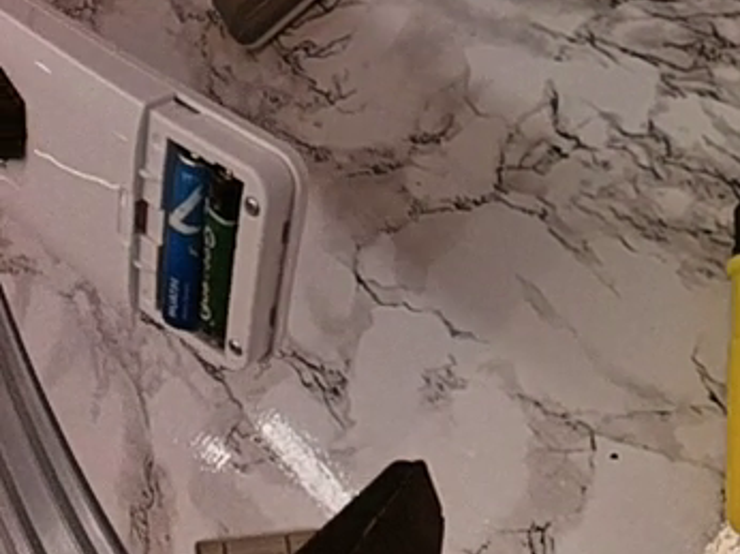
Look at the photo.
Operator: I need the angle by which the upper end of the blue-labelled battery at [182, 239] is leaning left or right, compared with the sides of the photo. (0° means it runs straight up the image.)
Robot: Right by 3°.
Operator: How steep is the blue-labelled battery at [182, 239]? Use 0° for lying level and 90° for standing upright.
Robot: 38°.
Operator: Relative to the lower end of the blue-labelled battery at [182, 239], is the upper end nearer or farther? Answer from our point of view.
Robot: Nearer.
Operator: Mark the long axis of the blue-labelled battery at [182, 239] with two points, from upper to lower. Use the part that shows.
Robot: [189, 148] and [179, 329]
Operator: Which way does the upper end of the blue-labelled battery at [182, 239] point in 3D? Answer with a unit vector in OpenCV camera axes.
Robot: x=0.16, y=-0.85, z=-0.51
